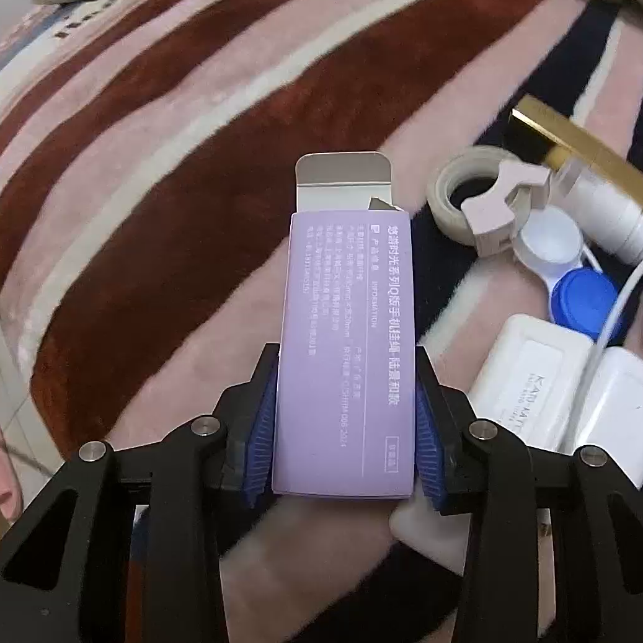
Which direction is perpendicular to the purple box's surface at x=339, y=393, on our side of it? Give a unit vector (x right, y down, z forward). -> x=-0.11, y=-0.20, z=-0.97
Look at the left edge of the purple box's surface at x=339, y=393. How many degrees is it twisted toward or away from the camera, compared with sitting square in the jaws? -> 4° away
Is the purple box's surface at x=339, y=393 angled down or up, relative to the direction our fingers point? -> up
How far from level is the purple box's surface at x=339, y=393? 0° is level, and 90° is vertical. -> 6°
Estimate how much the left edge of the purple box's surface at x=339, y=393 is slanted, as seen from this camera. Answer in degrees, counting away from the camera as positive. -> 4
